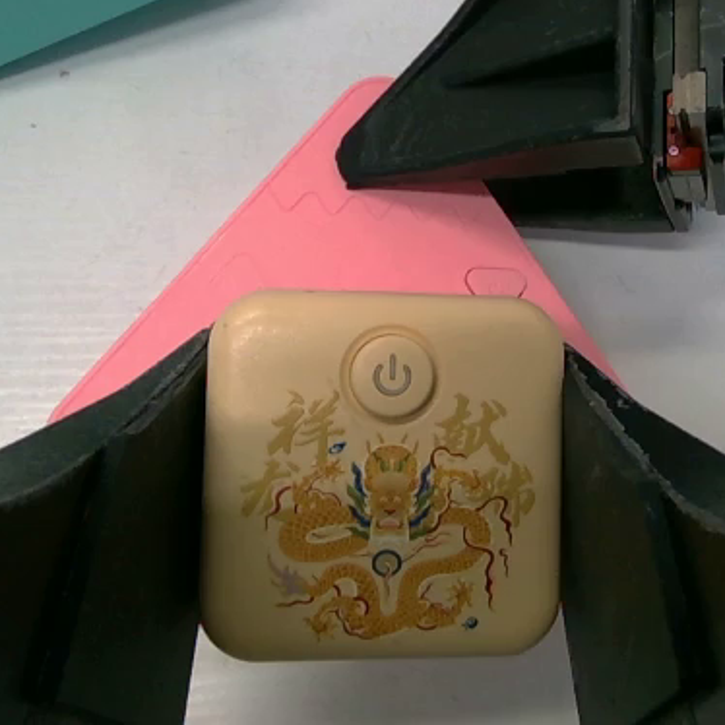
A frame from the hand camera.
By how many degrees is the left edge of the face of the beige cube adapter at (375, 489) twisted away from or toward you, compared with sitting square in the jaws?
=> toward me by 3 deg
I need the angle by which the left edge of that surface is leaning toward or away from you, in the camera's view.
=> away from me by 1 deg
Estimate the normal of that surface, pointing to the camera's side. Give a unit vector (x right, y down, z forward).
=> x=-0.04, y=-0.03, z=-1.00
